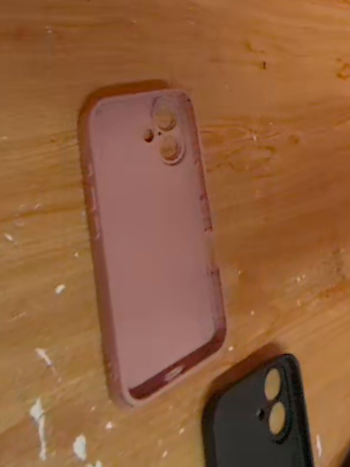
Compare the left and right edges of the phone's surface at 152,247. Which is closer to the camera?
The left edge.
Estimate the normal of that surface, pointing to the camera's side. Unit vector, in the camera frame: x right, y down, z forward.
[0.66, -0.15, -0.74]
